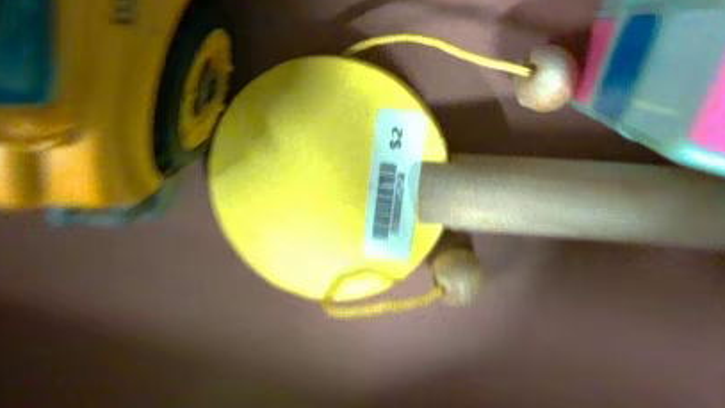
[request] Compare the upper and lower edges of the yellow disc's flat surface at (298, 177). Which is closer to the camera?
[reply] Upper
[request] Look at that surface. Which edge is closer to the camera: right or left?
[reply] Right
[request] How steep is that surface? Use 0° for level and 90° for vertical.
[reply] 3°
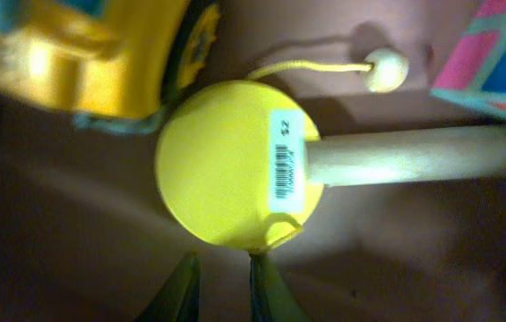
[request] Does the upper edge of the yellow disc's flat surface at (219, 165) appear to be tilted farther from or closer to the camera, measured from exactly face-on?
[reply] Closer
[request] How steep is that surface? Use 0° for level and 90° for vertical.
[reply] 7°
